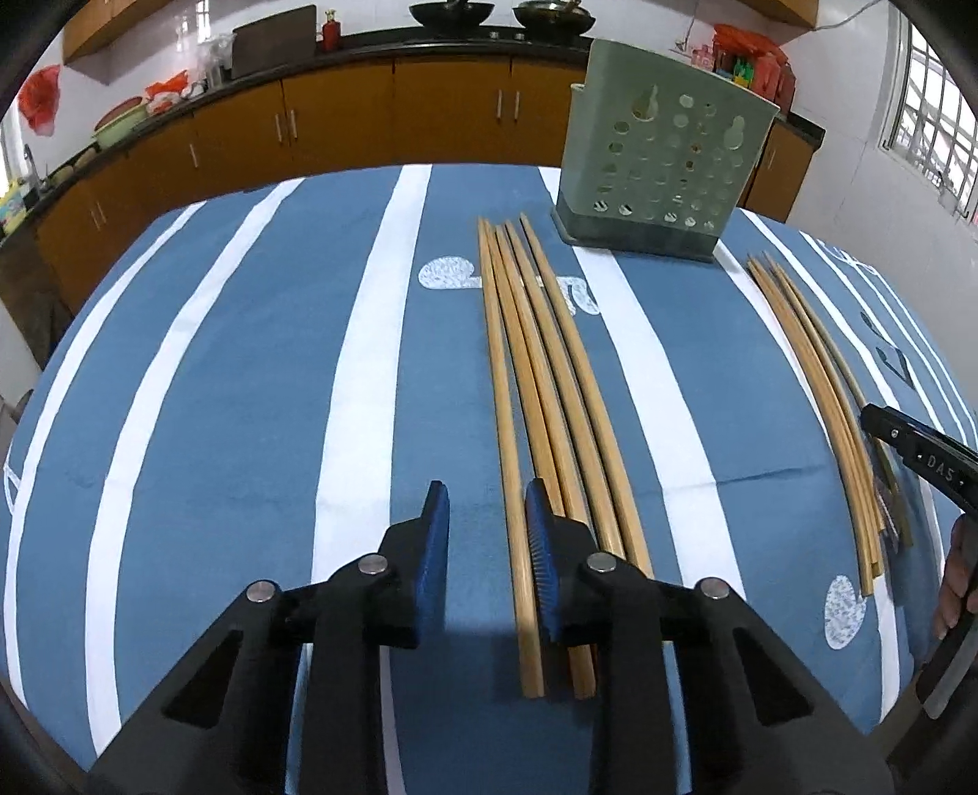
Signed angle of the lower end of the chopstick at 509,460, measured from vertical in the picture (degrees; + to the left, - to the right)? -6
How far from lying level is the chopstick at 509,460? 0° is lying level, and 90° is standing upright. 0°
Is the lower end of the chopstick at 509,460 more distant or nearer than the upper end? Nearer
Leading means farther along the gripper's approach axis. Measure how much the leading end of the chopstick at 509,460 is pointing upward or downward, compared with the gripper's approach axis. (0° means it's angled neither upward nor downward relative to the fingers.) Up by 39°
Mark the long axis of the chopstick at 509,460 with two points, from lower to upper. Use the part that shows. 533,698 and 481,219
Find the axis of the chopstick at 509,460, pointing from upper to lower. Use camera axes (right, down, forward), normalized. (0.07, 0.81, -0.58)
